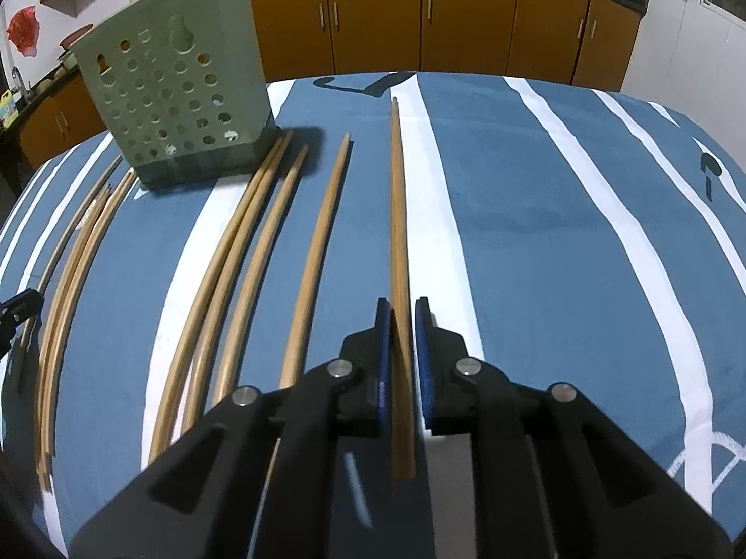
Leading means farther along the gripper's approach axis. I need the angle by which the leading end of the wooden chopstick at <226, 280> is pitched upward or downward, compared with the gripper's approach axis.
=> 37° upward.
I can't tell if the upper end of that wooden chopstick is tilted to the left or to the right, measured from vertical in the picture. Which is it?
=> To the right.
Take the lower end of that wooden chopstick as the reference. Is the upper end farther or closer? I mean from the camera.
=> Farther.
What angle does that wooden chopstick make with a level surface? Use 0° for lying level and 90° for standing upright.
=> 2°.
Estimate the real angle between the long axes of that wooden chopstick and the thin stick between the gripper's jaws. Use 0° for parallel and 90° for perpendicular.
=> 4°.
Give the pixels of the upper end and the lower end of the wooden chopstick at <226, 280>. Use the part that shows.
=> <292, 133> and <188, 434>
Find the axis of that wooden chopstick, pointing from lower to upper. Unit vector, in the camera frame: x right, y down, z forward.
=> [0.10, -0.87, 0.48]
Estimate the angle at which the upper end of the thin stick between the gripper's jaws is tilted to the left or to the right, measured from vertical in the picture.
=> 1° to the left.
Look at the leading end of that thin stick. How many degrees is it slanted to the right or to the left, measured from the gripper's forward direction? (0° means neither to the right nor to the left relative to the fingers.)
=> 2° to the left.
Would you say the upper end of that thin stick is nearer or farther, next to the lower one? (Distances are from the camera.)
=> Farther.
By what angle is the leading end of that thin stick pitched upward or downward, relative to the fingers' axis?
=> 35° upward.
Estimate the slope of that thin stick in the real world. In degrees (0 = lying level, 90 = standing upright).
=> 0°.
